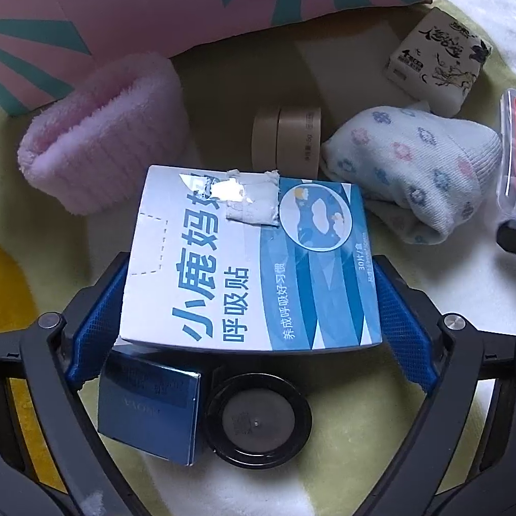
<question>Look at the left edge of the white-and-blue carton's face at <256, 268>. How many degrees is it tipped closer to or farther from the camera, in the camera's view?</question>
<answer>closer by 9°</answer>
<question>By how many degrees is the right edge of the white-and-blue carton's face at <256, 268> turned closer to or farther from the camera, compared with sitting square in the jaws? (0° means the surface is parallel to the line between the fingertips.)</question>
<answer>farther by 7°</answer>
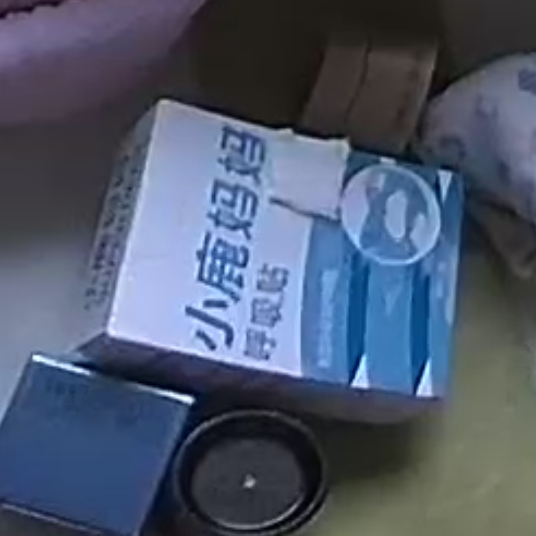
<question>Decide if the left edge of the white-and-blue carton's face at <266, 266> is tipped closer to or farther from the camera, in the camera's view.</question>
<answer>closer</answer>
